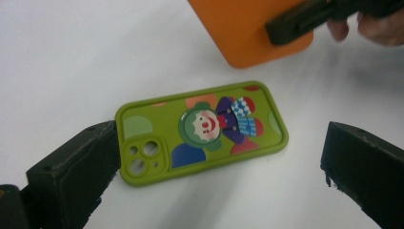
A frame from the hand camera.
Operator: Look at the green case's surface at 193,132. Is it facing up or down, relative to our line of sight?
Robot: up
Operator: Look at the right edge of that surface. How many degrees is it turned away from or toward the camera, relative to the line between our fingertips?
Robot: 4 degrees away from the camera
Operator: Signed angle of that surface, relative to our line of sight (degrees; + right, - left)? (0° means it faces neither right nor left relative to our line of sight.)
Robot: 2
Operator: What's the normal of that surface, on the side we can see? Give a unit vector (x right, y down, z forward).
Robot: x=0.07, y=-0.43, z=-0.90
